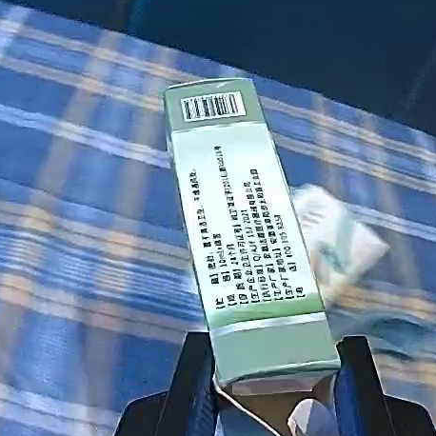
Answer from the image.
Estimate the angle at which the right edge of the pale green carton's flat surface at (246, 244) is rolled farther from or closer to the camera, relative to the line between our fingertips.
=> 5 degrees farther
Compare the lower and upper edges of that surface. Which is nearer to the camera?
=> lower
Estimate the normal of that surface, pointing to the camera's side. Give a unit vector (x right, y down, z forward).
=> (0.01, -0.57, -0.82)
